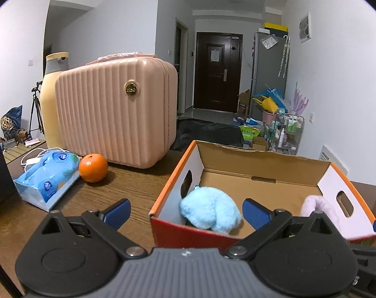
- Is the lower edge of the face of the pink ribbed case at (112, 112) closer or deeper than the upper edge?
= deeper
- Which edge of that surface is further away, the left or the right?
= left
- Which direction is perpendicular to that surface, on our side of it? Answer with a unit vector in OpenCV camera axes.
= (-0.23, 0.39, -0.89)
